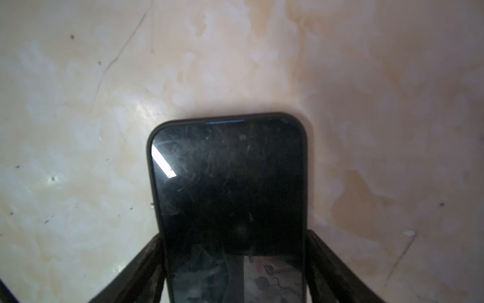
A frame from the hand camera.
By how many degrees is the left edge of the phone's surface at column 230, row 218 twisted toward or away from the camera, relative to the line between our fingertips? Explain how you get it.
Normal (right, down, forward): x=0.02, y=0.17, z=-0.98
Line between the fingertips: x=1.00, y=0.00, z=0.05
Result: 2° away from the camera
